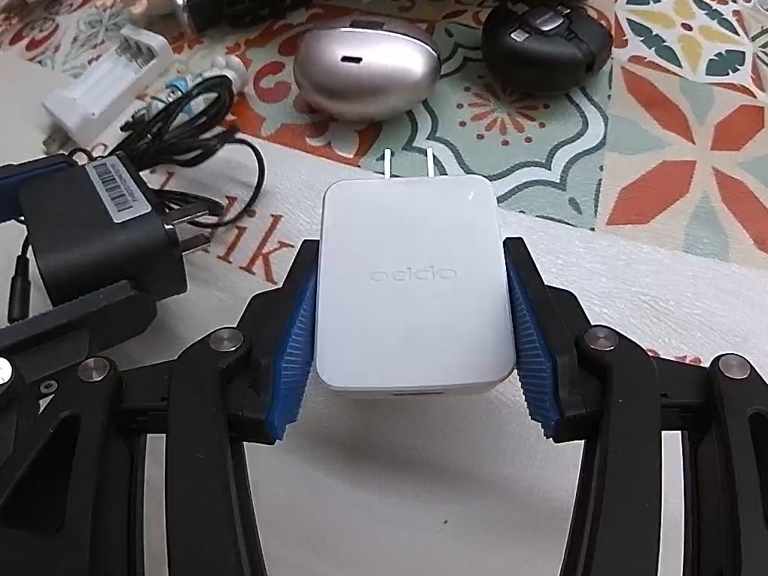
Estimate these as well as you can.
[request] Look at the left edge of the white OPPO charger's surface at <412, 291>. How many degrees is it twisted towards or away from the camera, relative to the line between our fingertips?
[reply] 1° away from the camera
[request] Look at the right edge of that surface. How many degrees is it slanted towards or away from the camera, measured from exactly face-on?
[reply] 1° towards the camera
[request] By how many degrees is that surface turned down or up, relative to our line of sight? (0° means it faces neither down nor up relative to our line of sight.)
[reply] 18° up
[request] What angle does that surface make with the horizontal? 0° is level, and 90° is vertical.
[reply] 4°
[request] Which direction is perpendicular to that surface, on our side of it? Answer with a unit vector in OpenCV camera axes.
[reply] x=-0.07, y=-0.32, z=-0.94
